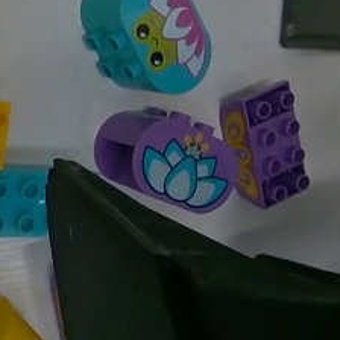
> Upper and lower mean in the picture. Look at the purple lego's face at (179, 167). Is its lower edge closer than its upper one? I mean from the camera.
No
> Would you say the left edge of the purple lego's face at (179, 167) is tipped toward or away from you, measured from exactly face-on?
Toward
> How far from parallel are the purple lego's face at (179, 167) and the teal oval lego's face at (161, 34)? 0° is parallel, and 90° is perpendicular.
1°
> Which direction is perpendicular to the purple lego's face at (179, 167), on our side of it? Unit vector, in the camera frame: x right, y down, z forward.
(0.64, 0.19, -0.75)
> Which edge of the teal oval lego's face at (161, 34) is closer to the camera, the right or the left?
Left
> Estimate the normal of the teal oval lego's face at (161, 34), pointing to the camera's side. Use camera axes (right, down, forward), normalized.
(0.65, 0.19, -0.74)
